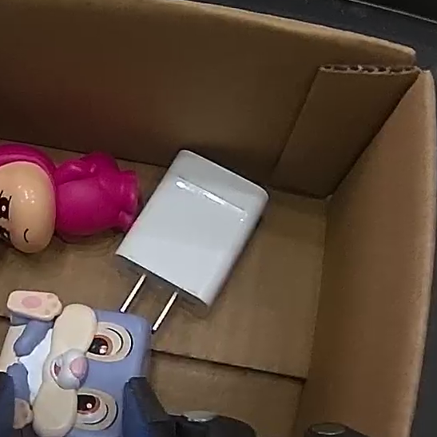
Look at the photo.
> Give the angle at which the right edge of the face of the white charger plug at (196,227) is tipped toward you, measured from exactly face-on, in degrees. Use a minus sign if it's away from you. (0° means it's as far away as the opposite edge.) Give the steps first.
Normal (right, down, forward): (0.14, -0.35, -0.93)
Result: -7
